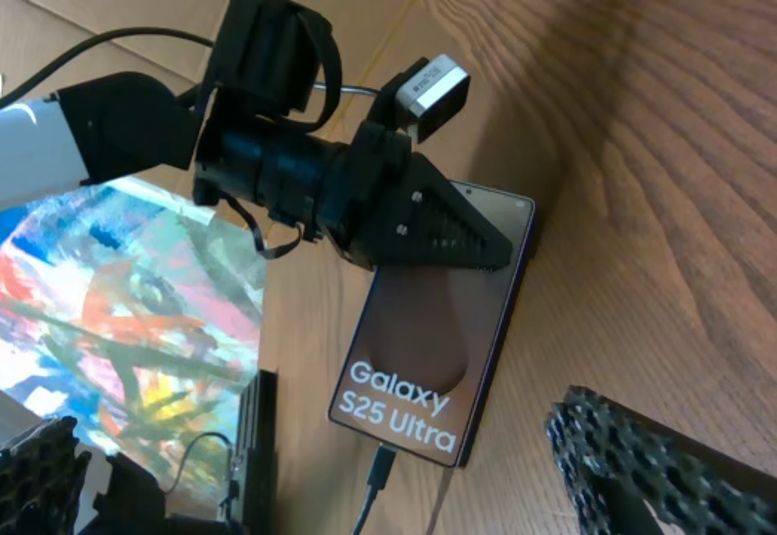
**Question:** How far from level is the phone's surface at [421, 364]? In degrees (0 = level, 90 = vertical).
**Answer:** 55 degrees

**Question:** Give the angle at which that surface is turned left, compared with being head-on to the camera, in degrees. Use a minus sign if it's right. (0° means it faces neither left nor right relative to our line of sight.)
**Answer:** 0

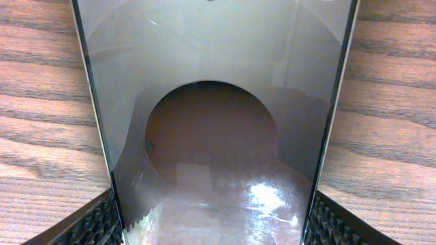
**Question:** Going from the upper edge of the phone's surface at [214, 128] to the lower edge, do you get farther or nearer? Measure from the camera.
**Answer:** farther

